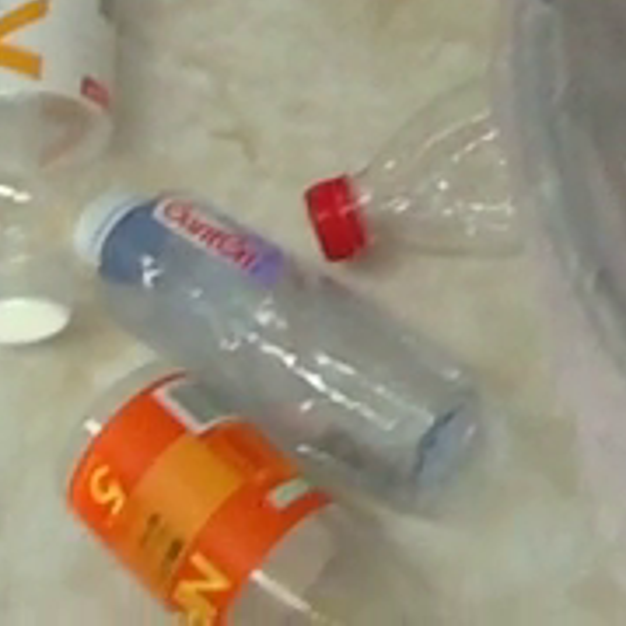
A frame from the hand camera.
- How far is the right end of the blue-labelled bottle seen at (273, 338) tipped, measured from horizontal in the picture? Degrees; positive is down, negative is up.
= 35
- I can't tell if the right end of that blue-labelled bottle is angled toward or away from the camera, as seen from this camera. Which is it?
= toward the camera
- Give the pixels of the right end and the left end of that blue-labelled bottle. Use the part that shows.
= (459, 469) and (88, 206)
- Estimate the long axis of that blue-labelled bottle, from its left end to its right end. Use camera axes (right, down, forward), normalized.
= x=0.75, y=0.51, z=-0.42
